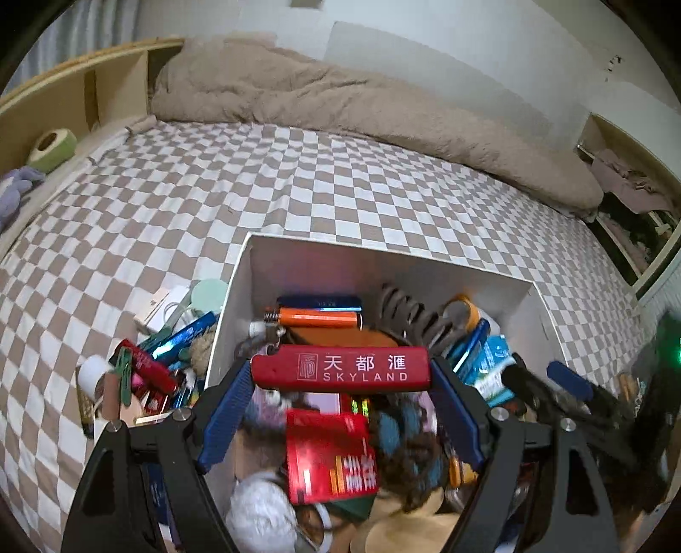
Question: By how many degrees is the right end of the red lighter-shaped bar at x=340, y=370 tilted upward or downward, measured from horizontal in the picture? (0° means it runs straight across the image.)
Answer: Down by 1°

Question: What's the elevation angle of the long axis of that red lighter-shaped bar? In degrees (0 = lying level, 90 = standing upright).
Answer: 18°

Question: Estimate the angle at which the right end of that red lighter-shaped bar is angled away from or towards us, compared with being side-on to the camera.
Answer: Towards by 4°

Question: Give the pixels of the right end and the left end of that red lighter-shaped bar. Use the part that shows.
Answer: x=429, y=368 and x=251, y=366

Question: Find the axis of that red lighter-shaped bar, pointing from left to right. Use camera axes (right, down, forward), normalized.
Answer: x=1.00, y=-0.01, z=-0.06

